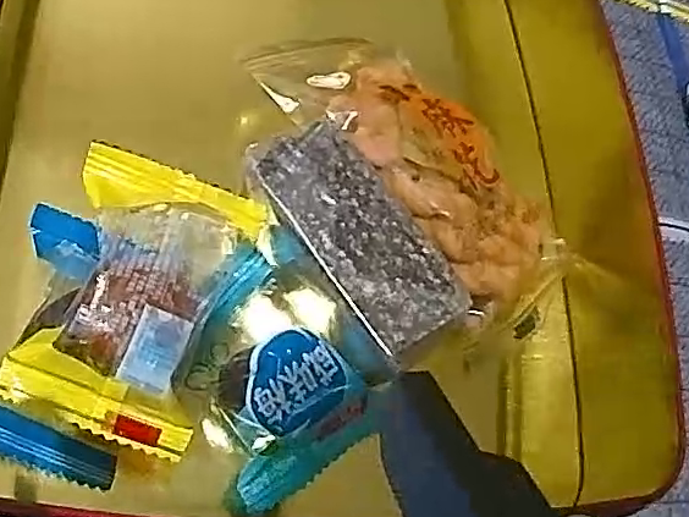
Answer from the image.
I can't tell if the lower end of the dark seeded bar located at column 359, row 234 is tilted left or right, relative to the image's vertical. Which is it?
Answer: Right.
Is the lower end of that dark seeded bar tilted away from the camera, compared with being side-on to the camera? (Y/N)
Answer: N
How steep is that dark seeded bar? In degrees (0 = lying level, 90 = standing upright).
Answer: 1°.
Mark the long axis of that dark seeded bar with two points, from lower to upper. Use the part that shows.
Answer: column 436, row 338 and column 279, row 131
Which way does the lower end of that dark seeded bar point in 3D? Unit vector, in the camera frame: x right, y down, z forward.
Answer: (0.59, 0.79, -0.18)
